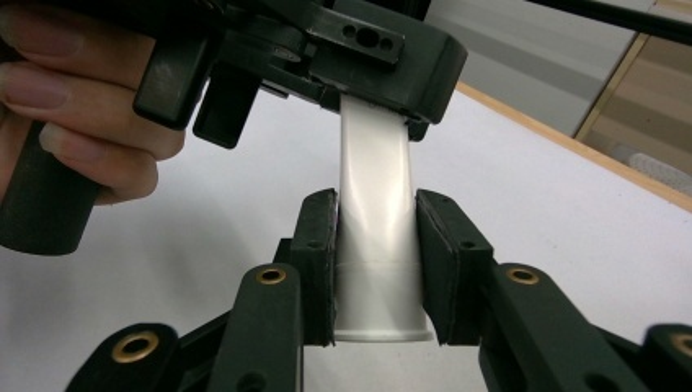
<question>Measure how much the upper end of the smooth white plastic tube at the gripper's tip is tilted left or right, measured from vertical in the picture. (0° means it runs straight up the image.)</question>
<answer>0 degrees.</answer>
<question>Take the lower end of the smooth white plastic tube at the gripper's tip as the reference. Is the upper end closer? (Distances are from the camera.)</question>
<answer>No.</answer>
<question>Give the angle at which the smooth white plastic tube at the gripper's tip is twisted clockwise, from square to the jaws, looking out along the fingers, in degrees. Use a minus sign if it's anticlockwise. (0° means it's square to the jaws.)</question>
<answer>2</answer>
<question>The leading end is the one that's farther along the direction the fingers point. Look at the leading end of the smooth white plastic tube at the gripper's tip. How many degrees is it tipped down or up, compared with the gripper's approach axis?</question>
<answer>54 degrees up.</answer>
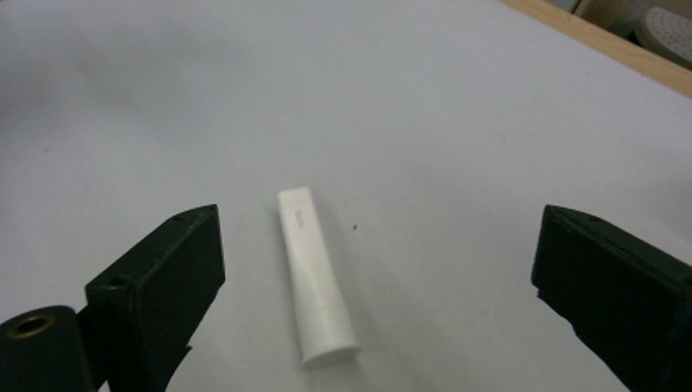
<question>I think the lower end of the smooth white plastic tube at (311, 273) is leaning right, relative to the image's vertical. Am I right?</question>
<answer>Yes.</answer>
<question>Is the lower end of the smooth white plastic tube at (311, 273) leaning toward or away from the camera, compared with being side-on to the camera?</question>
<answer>Toward the camera.</answer>
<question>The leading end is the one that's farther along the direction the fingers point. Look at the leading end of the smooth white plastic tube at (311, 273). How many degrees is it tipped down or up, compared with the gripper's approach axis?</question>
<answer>33 degrees up.</answer>
